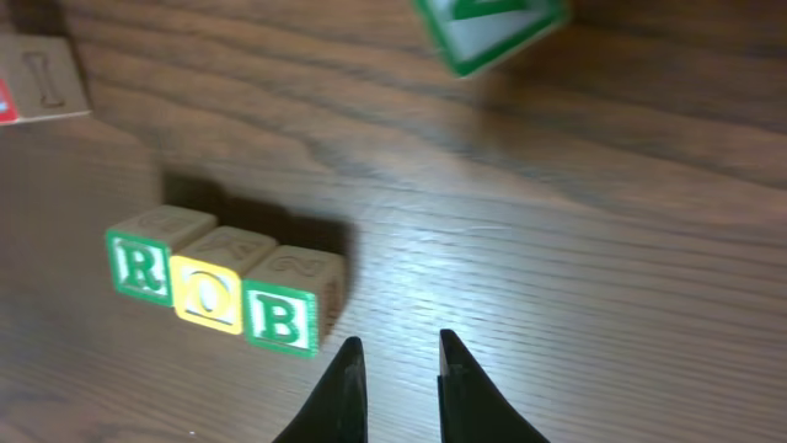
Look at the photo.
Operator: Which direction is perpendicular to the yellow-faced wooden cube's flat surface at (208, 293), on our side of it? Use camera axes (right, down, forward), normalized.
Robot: (-0.25, 0.34, -0.91)
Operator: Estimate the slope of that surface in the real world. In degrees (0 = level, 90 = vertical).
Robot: 1 deg.
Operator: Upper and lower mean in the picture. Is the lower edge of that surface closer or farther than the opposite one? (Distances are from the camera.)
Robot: Farther.
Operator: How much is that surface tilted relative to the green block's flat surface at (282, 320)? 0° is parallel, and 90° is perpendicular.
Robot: 1 deg.
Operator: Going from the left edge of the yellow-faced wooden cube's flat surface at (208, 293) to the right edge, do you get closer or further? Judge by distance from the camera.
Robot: Closer.
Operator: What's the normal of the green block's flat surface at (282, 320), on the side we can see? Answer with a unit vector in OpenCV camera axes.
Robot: (-0.24, 0.34, -0.91)
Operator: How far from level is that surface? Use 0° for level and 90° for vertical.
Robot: 1 deg.
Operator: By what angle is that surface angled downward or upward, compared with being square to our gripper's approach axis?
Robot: 4 deg up.
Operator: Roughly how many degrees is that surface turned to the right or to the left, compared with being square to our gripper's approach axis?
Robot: 14 deg left.
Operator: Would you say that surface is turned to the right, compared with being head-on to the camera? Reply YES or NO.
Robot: NO
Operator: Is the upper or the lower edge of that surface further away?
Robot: Lower.
